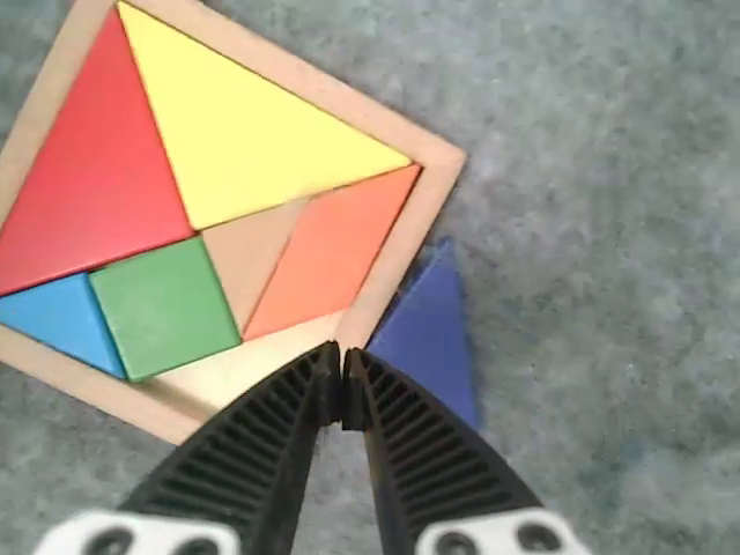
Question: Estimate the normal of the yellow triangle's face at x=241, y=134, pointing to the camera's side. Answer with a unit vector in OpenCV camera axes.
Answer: [0.02, 0.06, -1.00]

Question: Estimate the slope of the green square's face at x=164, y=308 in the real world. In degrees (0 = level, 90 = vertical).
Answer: 3 deg

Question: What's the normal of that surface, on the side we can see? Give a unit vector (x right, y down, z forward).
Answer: [0.02, 0.08, -1.00]

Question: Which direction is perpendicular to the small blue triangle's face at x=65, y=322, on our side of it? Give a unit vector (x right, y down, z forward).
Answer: [0.00, 0.10, -0.99]

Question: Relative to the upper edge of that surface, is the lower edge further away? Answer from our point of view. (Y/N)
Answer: Y

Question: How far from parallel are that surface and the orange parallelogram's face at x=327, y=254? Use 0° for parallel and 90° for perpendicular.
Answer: 2 deg

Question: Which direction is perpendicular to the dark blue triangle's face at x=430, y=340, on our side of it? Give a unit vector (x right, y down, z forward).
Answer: [0.01, 0.07, -1.00]

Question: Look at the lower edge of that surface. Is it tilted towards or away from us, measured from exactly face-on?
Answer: away

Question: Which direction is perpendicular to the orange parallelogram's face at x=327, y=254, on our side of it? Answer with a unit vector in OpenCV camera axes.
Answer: [0.03, 0.08, -1.00]

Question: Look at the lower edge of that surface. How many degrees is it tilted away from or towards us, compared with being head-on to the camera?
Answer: away by 2 deg

